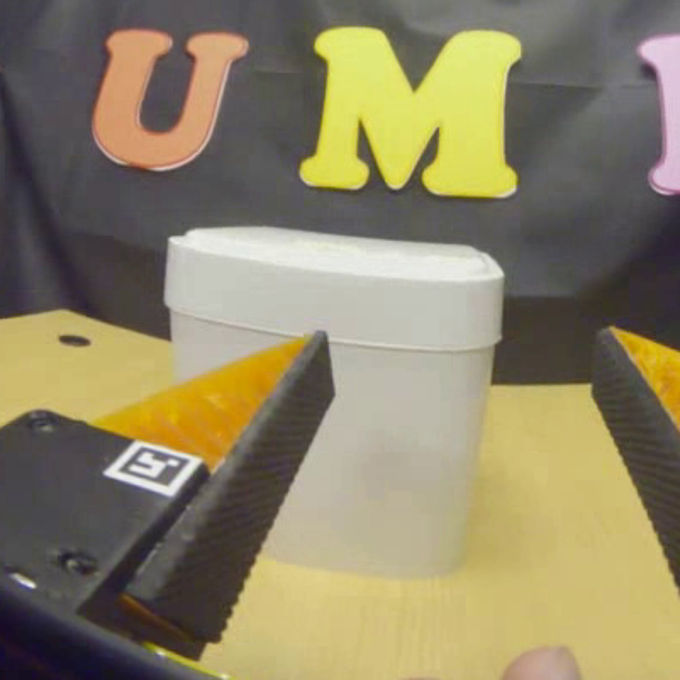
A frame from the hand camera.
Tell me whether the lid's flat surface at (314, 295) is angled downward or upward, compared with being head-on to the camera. down
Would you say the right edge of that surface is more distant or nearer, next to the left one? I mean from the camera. nearer
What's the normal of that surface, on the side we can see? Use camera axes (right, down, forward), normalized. x=-0.14, y=0.35, z=-0.93
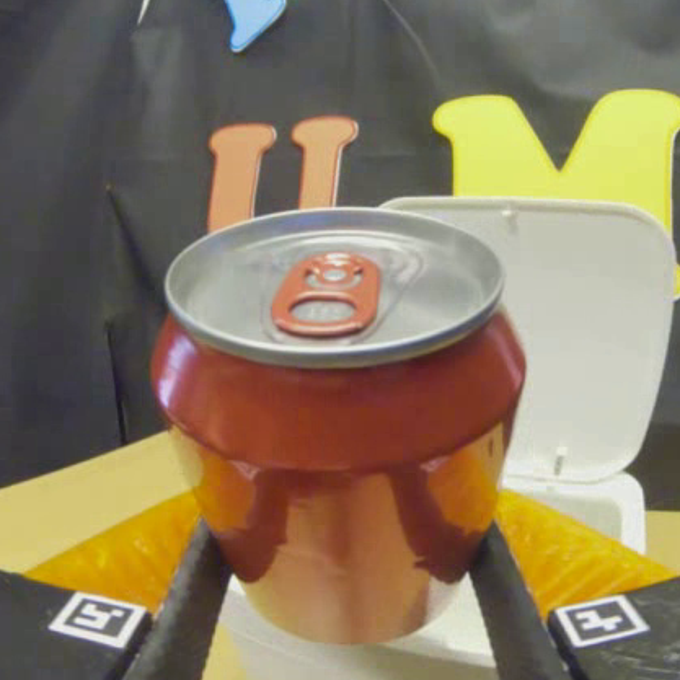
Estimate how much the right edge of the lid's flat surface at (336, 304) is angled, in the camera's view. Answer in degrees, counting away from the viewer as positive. -4
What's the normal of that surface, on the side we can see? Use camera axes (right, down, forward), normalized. x=-0.04, y=-0.76, z=-0.65
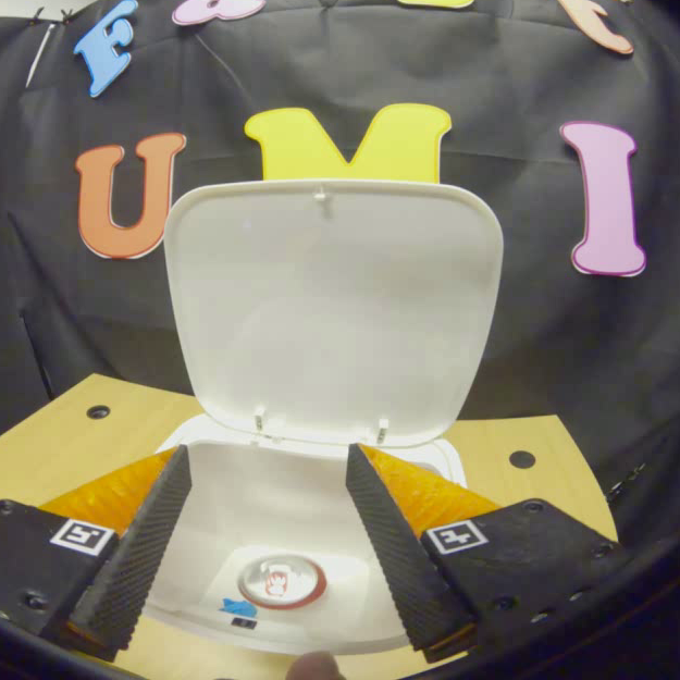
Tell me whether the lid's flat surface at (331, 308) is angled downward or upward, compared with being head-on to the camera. down
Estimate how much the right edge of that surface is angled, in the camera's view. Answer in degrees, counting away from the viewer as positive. -4
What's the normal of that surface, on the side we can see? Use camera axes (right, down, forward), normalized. x=-0.05, y=0.46, z=-0.89
